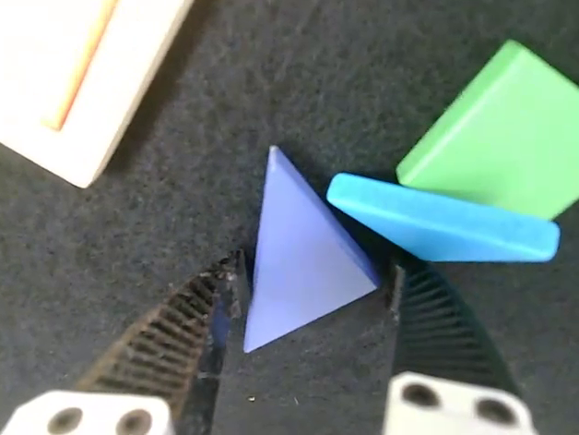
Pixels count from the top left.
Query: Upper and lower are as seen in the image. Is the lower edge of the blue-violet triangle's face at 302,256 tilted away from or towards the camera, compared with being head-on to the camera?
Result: Away
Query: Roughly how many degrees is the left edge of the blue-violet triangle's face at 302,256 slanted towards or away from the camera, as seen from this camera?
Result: Away by 1°
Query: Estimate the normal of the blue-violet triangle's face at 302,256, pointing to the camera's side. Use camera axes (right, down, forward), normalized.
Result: (-0.05, 0.52, -0.85)
